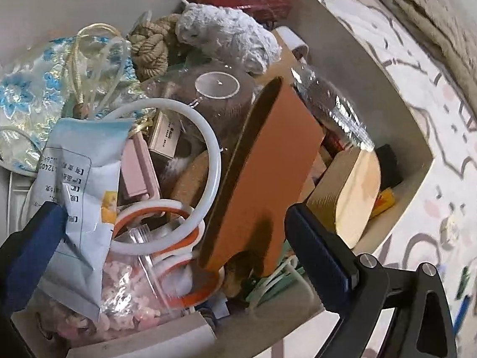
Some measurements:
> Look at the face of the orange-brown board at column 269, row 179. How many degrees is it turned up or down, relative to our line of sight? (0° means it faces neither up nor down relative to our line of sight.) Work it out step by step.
Normal (right, down, forward): x=0.55, y=0.07, z=-0.83
Result: down by 5 degrees
